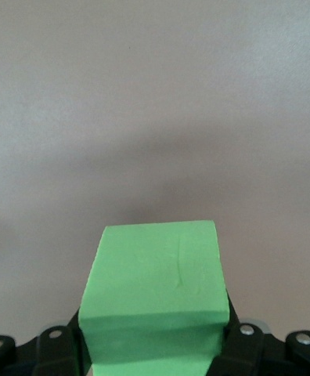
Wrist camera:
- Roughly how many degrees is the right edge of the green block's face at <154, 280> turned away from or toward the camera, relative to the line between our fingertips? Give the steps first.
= Normal (right, down, forward): (-0.08, -0.91, -0.41)
Line between the fingertips: (1.00, -0.01, -0.07)
Result: Toward the camera by 2°
